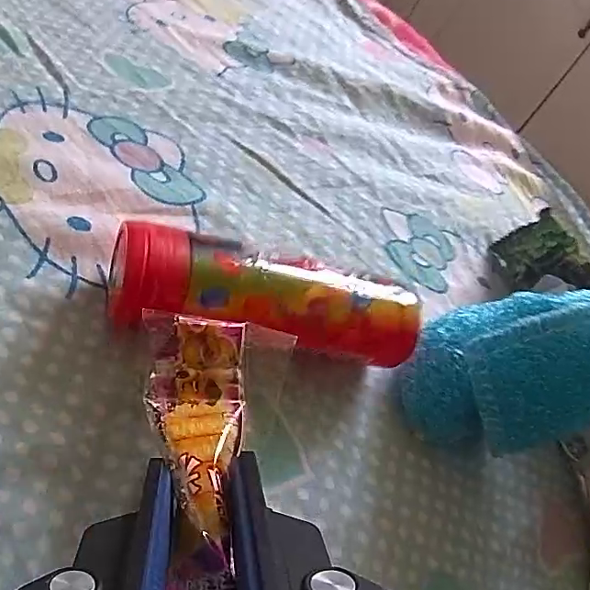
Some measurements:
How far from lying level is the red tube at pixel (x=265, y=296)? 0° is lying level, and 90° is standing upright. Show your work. Ends: right (x=418, y=337); left (x=111, y=257)
Axis, left to right (right, down, forward): [0.88, 0.23, 0.42]
Up: [0.45, -0.54, -0.71]
Result: 2 degrees.
